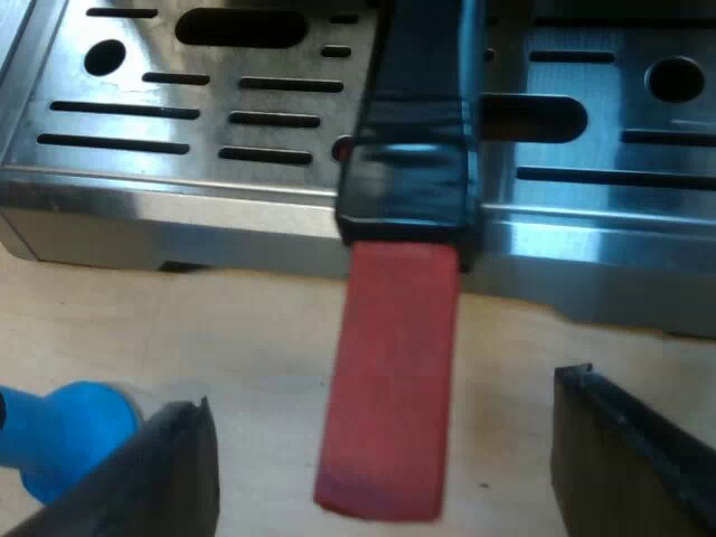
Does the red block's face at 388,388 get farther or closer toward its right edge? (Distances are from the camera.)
closer
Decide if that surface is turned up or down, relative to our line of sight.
up
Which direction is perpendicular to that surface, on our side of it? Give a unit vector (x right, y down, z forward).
(-0.20, -0.32, -0.93)
